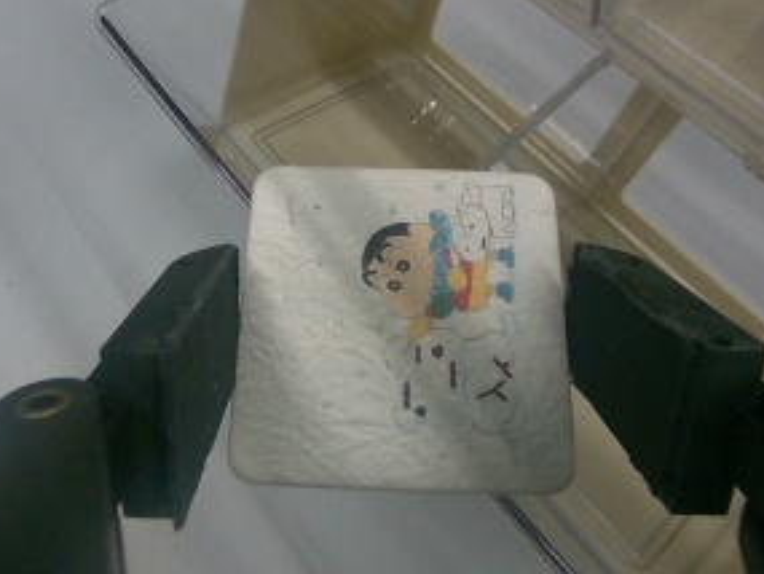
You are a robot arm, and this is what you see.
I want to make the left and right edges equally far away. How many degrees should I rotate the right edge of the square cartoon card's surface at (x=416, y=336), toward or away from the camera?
turn it 5 degrees toward the camera
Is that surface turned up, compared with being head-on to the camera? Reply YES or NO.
YES
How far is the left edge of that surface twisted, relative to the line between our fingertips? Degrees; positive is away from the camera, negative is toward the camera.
1
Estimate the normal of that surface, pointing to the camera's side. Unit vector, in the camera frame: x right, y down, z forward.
x=0.03, y=-0.27, z=-0.96
